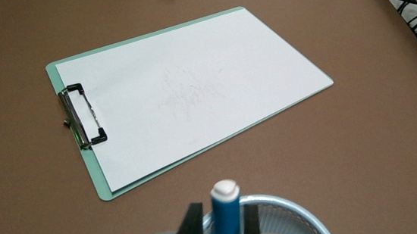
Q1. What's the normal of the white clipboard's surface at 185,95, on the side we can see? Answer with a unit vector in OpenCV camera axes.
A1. (-0.01, -0.65, -0.76)

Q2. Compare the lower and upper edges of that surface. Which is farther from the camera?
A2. upper

